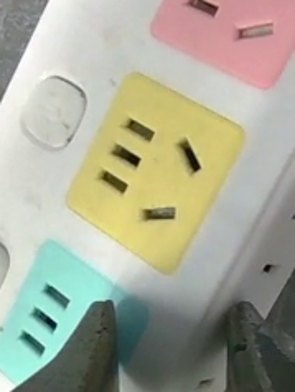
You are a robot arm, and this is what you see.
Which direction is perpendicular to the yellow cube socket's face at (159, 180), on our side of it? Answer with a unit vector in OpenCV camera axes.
x=-0.53, y=-0.10, z=-0.84

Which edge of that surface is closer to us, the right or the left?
Right.

